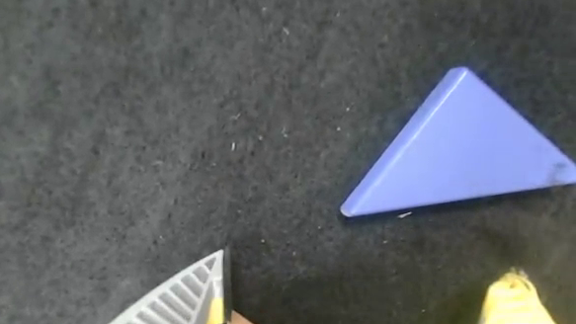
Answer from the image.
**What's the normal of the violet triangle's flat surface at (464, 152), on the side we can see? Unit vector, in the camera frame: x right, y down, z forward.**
(0.16, 0.14, -0.98)

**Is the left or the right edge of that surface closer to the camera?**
left

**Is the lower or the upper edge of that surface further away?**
lower

